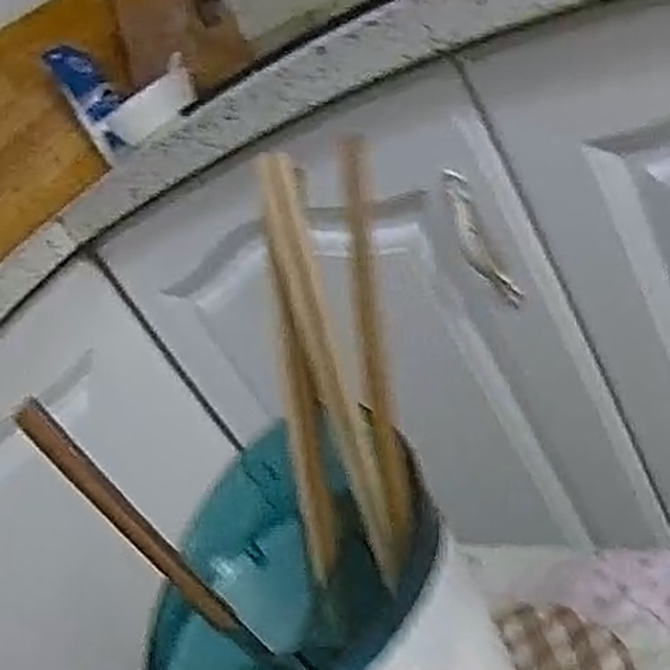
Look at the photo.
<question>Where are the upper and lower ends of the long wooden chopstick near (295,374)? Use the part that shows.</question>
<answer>(272,163) and (332,586)</answer>
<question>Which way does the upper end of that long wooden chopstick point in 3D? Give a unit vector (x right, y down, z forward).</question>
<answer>x=-0.15, y=-0.97, z=-0.18</answer>
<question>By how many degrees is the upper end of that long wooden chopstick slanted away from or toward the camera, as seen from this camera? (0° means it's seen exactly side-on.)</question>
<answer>toward by 13°</answer>
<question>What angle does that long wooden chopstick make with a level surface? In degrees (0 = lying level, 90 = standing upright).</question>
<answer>65°</answer>
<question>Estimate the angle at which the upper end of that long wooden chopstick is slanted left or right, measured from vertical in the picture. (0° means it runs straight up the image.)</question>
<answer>left by 8°</answer>
